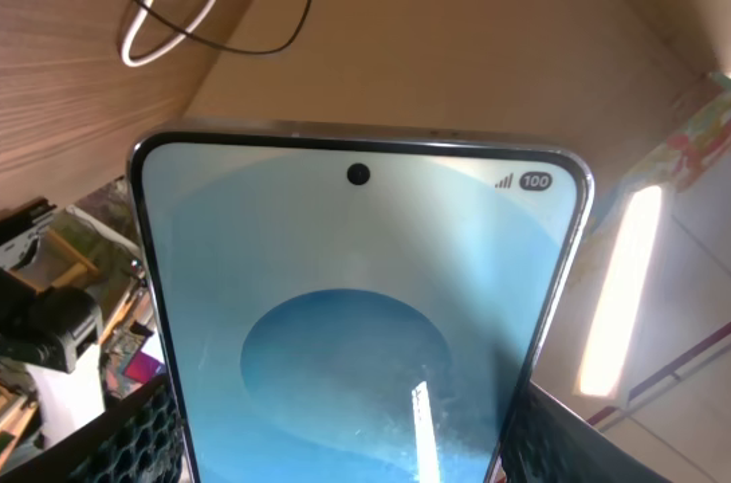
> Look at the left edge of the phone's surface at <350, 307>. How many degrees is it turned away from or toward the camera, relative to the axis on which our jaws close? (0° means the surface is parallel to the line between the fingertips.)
1° away from the camera
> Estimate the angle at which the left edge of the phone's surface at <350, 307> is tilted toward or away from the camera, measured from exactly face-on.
0°
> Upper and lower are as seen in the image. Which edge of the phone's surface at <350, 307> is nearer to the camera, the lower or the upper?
the upper edge
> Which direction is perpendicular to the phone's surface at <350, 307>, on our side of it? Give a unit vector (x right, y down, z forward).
(0.02, 0.43, -0.90)
